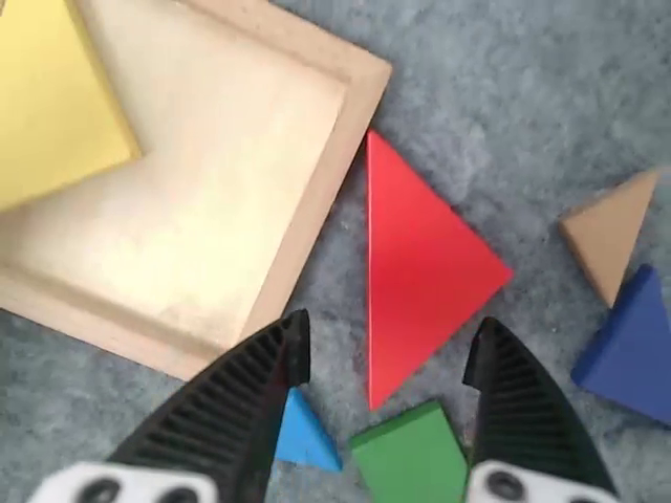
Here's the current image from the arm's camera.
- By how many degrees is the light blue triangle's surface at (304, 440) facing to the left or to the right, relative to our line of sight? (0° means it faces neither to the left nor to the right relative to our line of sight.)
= to the left by 4 deg
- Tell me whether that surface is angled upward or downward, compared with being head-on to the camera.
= downward
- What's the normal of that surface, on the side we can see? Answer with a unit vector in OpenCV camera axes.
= (-0.01, 0.16, -0.99)
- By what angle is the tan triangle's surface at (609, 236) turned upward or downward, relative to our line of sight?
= downward by 6 deg
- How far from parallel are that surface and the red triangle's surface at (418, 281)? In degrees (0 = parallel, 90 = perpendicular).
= 4 deg
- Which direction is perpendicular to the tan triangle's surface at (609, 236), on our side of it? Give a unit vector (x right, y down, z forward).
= (-0.07, 0.13, -0.99)
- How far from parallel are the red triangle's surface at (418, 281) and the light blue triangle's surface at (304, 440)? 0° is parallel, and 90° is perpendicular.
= 1 deg
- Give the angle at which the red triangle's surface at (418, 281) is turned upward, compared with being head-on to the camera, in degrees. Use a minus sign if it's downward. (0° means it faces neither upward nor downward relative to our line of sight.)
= -12
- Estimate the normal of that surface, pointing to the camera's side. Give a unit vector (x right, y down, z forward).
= (0.00, 0.14, -0.99)
